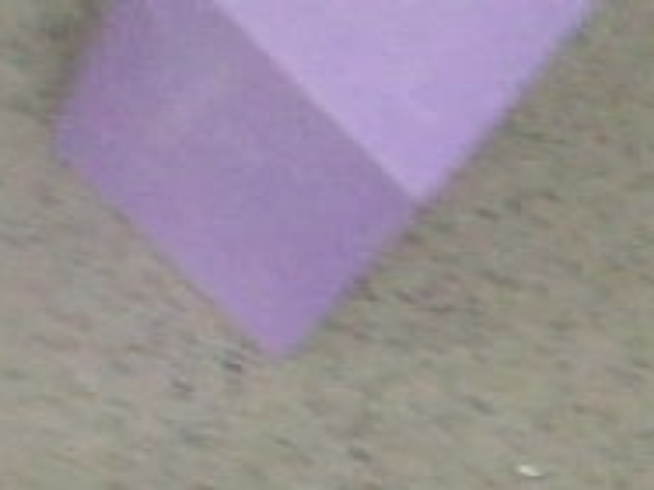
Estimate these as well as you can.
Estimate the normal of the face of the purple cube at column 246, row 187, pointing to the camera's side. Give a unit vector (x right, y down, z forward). (-0.56, 0.57, -0.61)
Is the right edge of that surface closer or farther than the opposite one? closer
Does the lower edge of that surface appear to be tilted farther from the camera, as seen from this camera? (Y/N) Y
